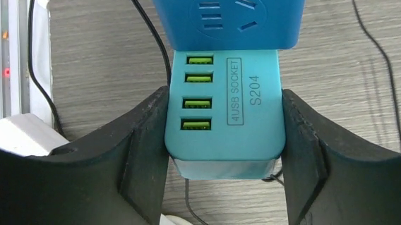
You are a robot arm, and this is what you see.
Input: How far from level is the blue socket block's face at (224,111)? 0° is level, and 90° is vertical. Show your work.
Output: Normal (right, down, forward): [-0.11, -0.37, -0.92]
Up: [-0.10, 0.07, -0.99]
Result: 26°
